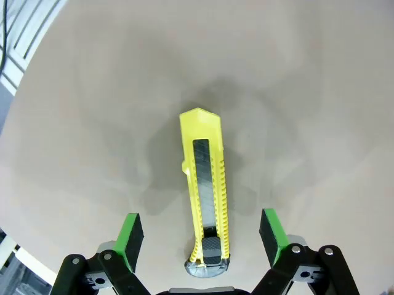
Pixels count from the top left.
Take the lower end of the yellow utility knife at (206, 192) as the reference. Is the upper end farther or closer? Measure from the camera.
Closer.
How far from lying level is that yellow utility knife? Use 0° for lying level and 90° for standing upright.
2°.
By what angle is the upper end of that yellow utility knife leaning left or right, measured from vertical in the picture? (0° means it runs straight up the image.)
6° left.
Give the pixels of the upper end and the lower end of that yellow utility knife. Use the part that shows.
(197, 108) and (214, 276)
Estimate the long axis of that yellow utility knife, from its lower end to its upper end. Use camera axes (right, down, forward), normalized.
x=-0.10, y=-0.94, z=-0.34
